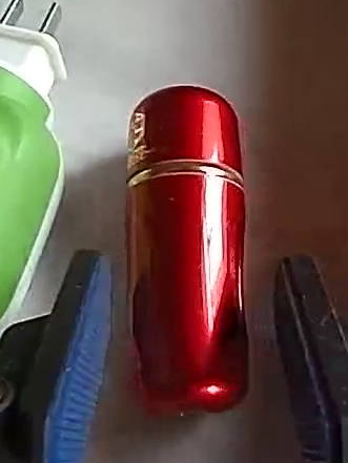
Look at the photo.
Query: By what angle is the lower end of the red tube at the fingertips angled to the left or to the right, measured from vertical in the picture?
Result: to the right by 3°
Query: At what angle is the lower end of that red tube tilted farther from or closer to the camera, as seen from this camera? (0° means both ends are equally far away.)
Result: closer to the camera by 14°
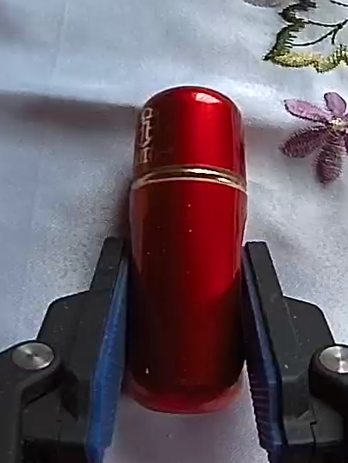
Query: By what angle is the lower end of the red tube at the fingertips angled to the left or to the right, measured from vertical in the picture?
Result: to the left by 2°
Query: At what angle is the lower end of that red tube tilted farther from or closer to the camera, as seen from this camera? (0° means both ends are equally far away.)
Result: closer to the camera by 7°
